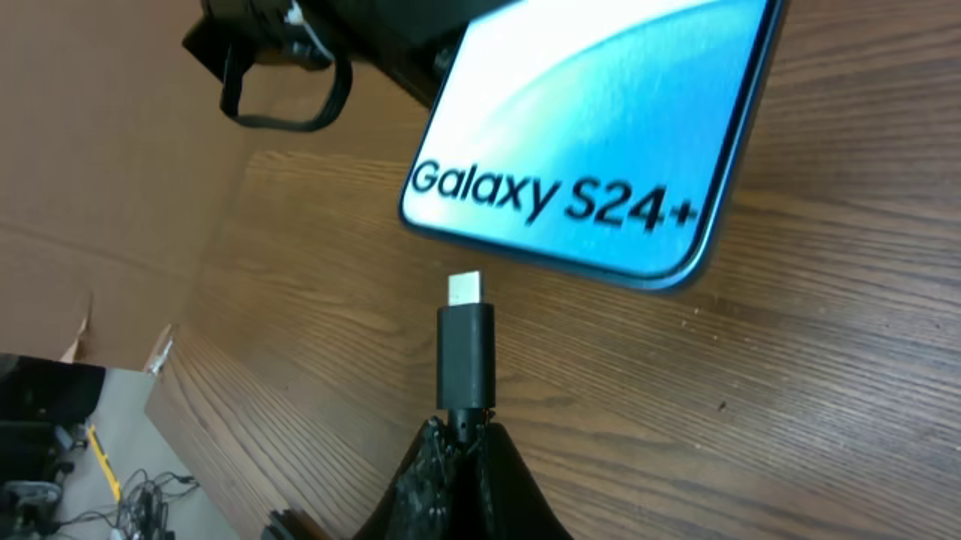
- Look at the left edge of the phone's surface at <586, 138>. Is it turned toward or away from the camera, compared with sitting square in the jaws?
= Away.
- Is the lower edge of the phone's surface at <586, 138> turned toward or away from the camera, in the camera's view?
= Toward.
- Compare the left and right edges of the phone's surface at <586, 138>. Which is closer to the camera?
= Right.
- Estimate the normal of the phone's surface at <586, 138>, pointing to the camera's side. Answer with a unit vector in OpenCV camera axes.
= x=-0.55, y=-0.26, z=-0.79
